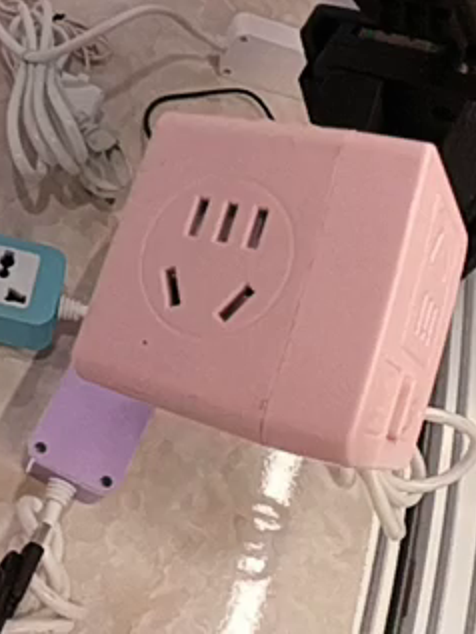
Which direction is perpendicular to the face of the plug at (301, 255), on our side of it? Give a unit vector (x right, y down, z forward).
(-0.38, -0.23, -0.89)

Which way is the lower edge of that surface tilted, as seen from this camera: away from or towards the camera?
towards

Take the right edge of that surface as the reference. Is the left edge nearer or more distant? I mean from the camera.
more distant

